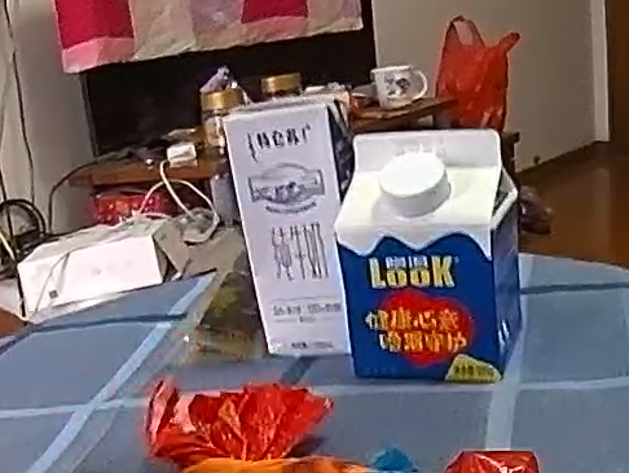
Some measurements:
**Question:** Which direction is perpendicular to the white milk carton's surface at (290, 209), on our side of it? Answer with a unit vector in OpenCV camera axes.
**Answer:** [-0.31, 0.30, -0.90]

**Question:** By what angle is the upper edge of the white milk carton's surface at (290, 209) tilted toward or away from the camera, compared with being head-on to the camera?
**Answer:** 17° toward

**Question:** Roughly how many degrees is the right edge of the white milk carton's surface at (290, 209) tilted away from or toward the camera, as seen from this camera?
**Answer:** 20° toward

